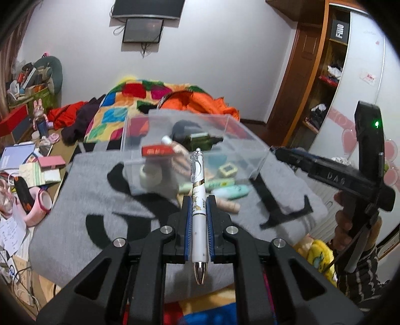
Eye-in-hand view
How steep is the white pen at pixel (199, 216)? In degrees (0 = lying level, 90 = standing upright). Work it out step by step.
Ends: upper (197, 148); lower (200, 284)
Axis, lower to upper (right, down, forward): [-0.02, -0.59, 0.81]
Up: [0.18, -0.79, -0.59]
Result: 1 deg
